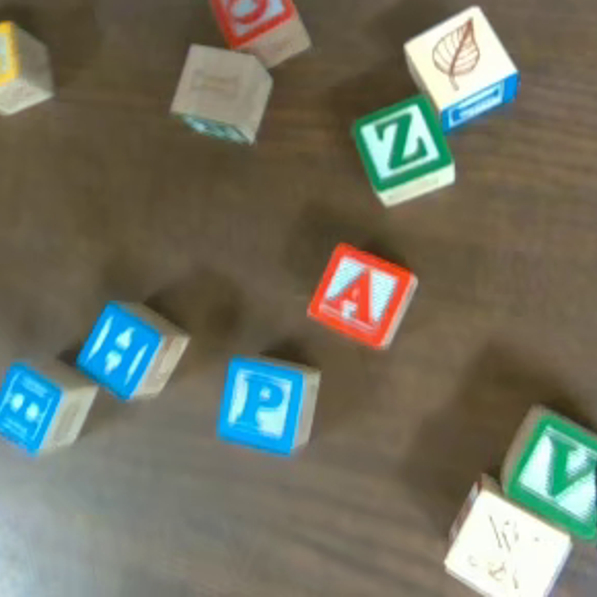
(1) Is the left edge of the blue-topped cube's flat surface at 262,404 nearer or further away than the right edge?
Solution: Further away
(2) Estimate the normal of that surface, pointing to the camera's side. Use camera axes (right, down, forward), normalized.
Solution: x=-0.23, y=-0.04, z=-0.97
